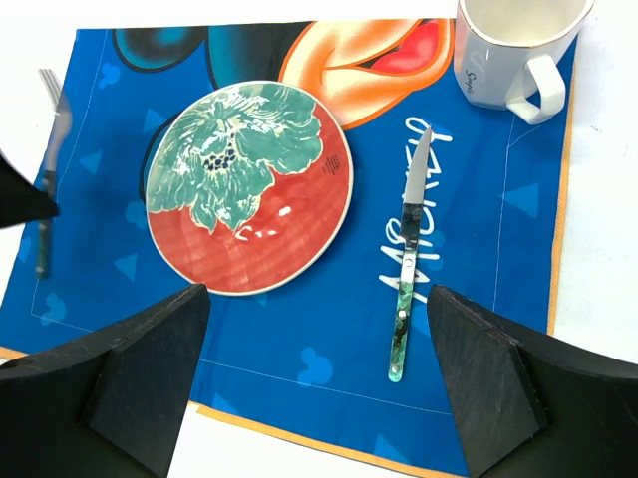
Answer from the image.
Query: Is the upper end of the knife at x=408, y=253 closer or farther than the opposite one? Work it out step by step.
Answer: Ends: upper x=421, y=126; lower x=395, y=382
Axis, lower to upper (right, down, forward): (0.14, -0.98, 0.17)
Result: Farther
